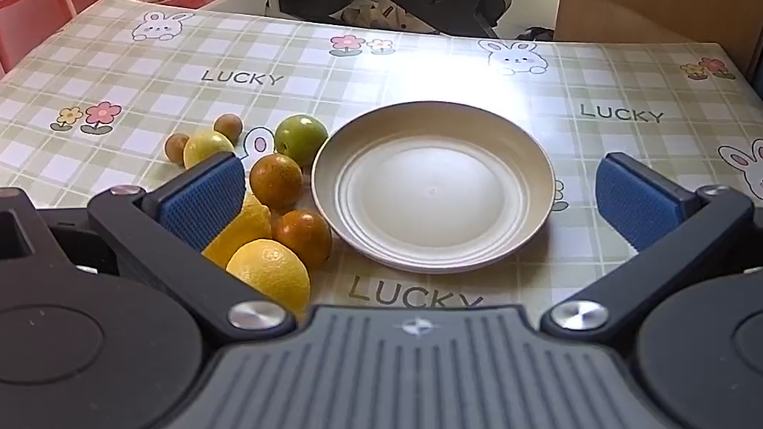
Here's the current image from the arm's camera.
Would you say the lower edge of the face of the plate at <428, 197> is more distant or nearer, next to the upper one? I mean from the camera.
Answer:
nearer
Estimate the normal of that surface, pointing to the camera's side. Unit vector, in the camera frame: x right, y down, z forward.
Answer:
(-0.01, -0.65, -0.76)
